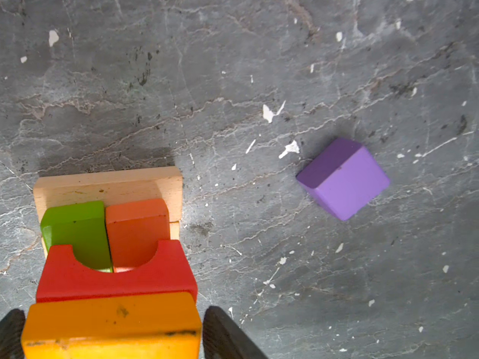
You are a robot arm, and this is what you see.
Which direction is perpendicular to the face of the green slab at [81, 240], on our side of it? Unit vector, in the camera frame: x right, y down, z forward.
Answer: [0.47, 0.33, -0.82]
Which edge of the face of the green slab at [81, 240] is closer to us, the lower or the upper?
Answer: the upper edge
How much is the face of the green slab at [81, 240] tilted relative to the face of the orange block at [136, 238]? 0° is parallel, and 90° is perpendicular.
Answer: 3°
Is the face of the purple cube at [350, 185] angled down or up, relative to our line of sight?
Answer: down
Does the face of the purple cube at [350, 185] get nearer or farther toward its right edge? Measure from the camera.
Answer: farther
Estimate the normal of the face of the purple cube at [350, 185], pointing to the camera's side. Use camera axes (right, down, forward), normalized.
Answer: [0.43, 0.39, -0.81]
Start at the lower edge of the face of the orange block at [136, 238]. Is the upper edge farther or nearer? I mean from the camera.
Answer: nearer
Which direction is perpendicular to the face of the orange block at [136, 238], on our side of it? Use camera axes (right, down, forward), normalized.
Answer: [0.42, 0.35, -0.84]
